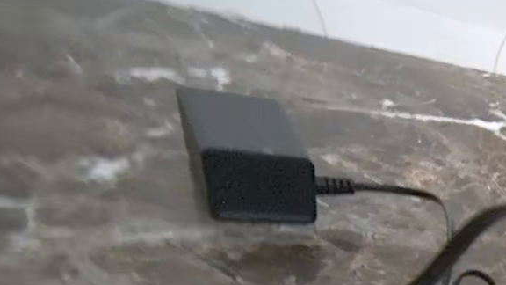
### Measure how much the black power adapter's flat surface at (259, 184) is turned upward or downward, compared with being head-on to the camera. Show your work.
Normal (right, down, forward): (0.09, 0.37, -0.92)
Result: 24° down

